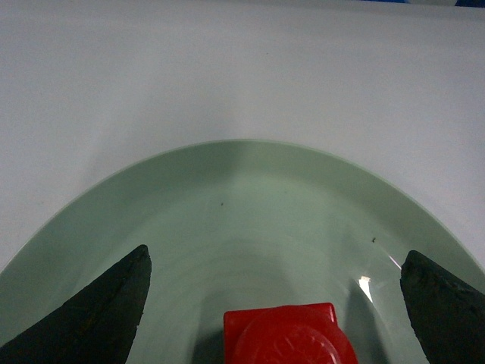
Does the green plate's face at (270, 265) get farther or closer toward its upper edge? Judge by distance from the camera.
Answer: farther
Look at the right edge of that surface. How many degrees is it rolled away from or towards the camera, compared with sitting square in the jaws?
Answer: 0 deg
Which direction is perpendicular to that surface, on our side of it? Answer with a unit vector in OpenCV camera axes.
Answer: (-0.02, -0.51, -0.86)
